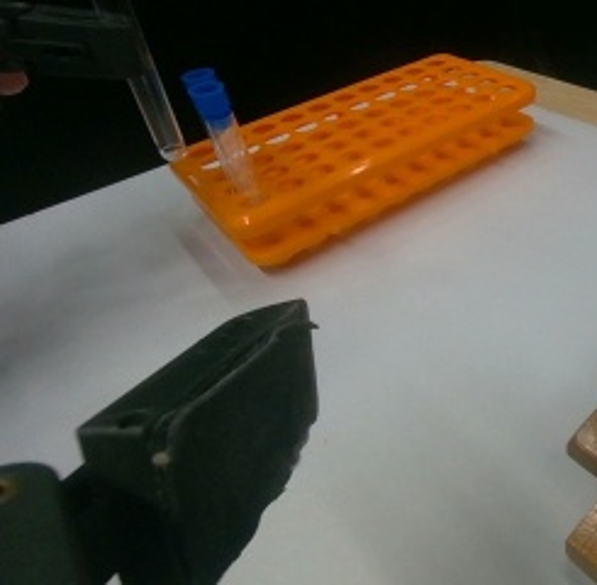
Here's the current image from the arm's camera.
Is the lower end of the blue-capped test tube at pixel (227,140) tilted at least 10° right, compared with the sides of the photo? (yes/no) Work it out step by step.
Ends: lower (253,205); upper (198,69)
Result: yes
